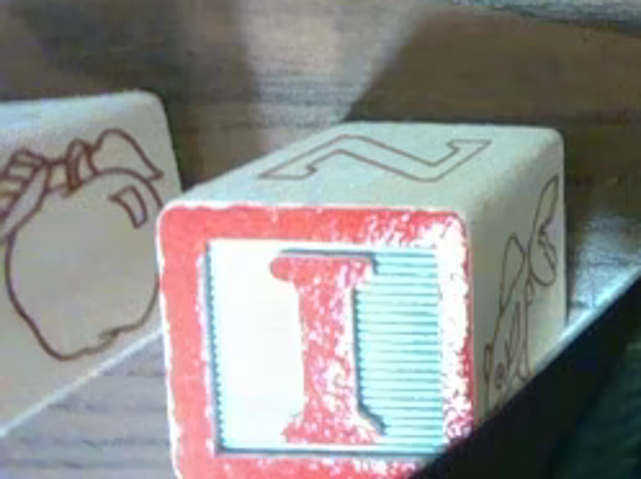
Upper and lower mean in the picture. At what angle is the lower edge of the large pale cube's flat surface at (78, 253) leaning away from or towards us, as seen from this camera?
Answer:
Towards us by 1 degree
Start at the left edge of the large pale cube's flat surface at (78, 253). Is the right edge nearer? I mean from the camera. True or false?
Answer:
False
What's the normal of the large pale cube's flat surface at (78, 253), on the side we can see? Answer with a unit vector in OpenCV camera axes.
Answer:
x=0.84, y=-0.03, z=-0.55
